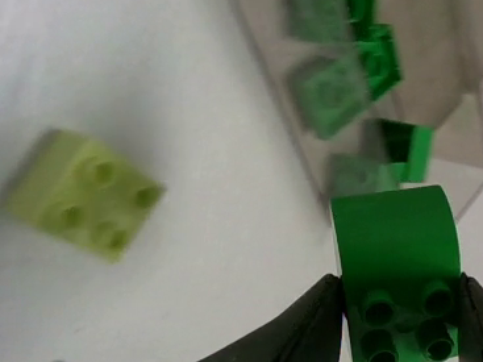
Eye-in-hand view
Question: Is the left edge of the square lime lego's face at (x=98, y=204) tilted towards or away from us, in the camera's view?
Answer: Towards.

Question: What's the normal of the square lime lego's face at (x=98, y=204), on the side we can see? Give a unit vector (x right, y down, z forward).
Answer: (0.58, 0.20, -0.79)

